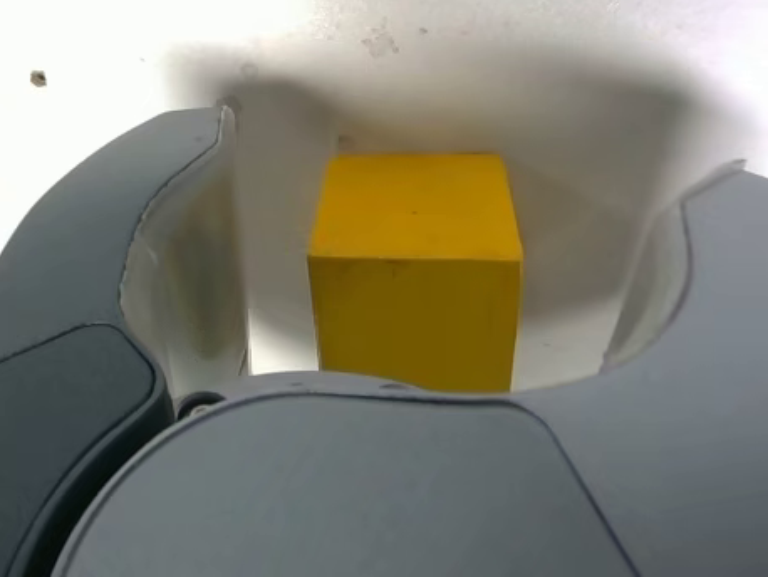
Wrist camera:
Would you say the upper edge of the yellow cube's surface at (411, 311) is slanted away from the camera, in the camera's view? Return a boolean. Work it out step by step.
Normal (right, down, forward): (-0.03, 0.62, -0.79)
Result: false
